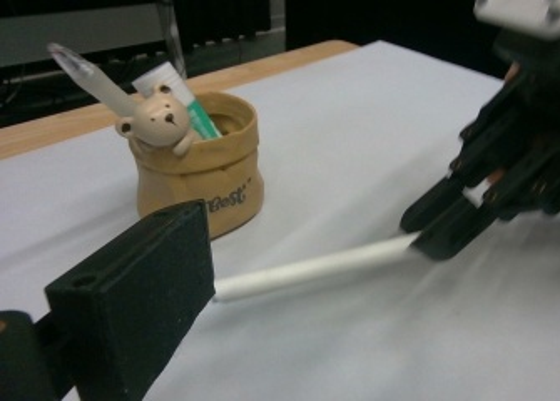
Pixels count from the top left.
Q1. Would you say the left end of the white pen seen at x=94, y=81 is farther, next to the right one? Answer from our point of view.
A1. no

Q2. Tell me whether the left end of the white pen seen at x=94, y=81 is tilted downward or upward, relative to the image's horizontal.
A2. up

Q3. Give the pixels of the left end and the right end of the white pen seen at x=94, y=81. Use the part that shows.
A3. x=49, y=44 and x=133, y=114

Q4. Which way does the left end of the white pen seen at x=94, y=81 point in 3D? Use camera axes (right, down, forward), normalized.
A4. x=-0.27, y=-0.32, z=-0.91

